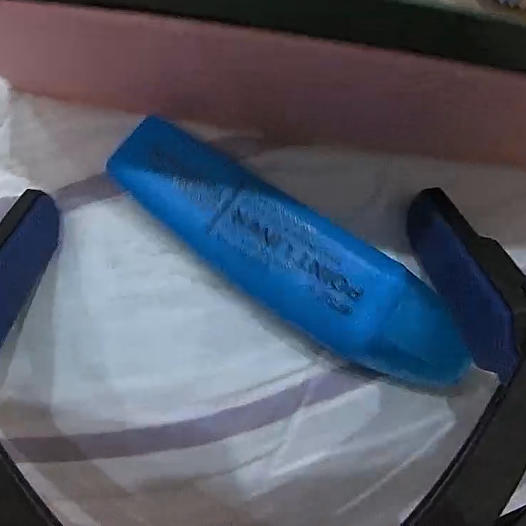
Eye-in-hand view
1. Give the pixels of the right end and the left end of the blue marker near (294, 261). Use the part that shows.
(467, 370) and (129, 135)
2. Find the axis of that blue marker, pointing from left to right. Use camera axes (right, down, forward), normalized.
(0.79, 0.60, -0.10)
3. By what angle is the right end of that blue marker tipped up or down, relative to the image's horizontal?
down by 35 degrees
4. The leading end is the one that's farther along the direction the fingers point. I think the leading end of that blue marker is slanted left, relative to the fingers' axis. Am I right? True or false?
true
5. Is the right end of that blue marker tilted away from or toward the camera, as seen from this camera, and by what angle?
toward by 3 degrees
